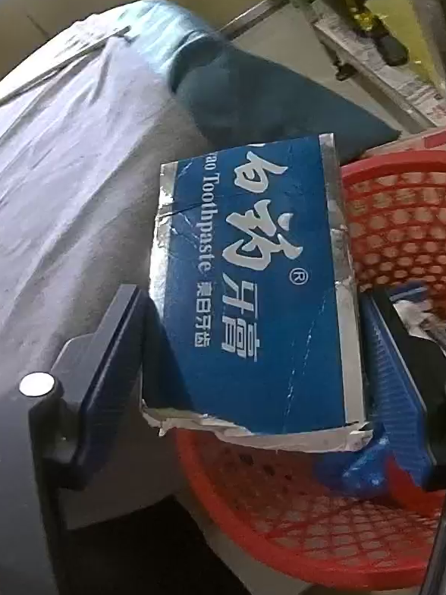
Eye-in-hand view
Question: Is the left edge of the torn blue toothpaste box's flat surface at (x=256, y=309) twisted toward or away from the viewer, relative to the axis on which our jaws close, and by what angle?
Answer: 9° away from the viewer

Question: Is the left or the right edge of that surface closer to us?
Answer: the right edge

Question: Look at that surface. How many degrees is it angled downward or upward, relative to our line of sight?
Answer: 21° upward

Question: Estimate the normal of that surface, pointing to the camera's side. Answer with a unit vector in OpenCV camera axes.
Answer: [-0.19, -0.38, -0.90]

